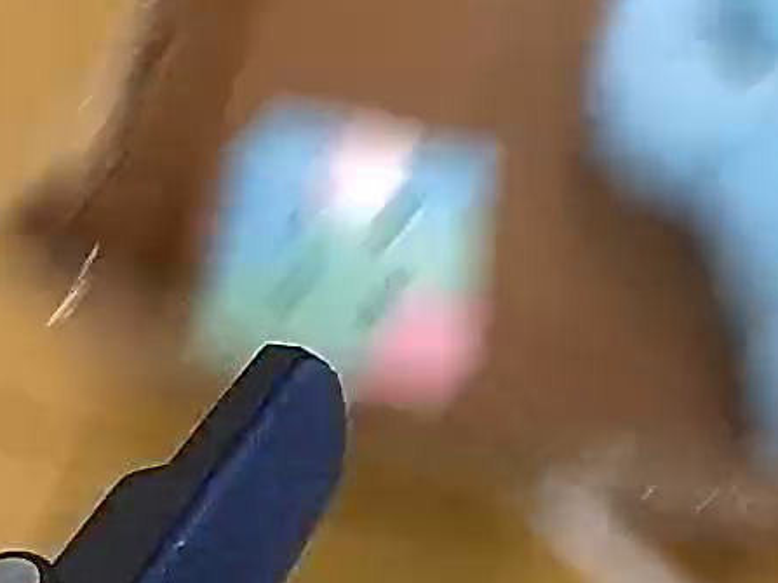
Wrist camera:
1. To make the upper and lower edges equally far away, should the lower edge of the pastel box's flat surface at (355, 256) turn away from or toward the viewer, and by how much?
Turn it 26° away from the viewer.
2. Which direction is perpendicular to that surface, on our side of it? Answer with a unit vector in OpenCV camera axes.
[0.12, -0.40, -0.91]
